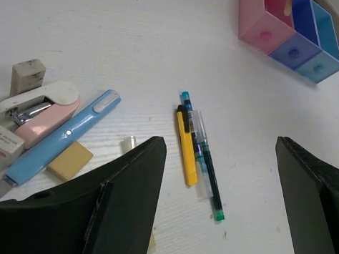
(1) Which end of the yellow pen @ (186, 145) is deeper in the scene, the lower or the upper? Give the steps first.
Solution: Ends: upper (180, 105); lower (193, 185)
Axis, lower to upper (right, down, forward): [-0.13, -0.94, 0.32]
Result: the upper end
